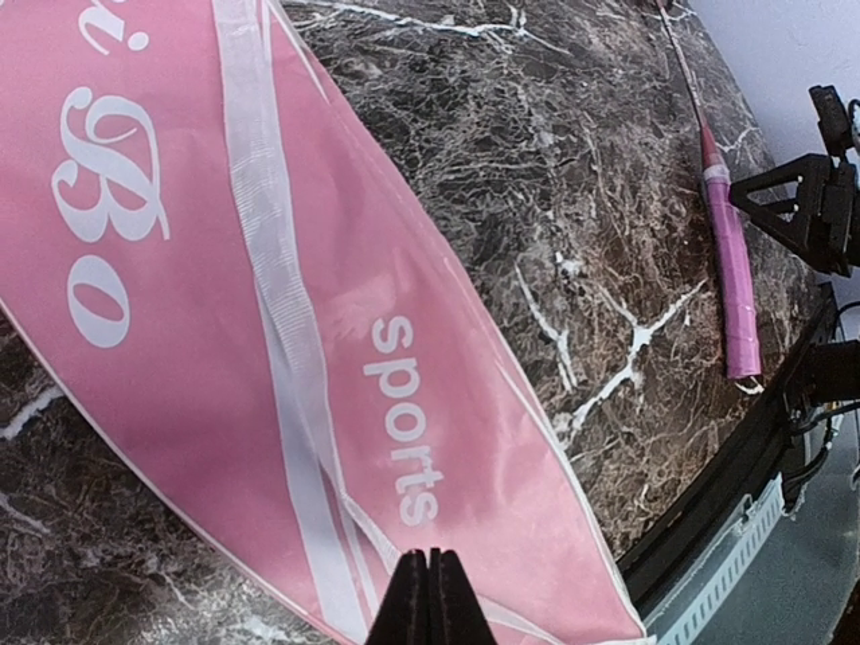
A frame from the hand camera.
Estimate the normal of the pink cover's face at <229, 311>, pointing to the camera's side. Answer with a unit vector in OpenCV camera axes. [0.39, -0.14, -0.91]
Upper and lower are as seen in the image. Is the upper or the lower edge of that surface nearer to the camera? Lower
